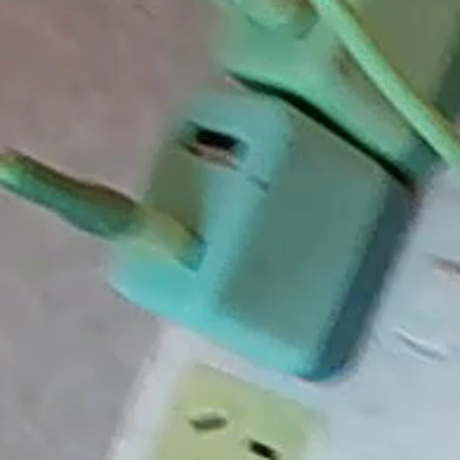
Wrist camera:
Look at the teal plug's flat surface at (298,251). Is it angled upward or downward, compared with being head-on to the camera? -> downward
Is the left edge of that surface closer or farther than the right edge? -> closer
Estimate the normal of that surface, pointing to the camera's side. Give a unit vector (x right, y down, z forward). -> (0.69, 0.23, -0.69)
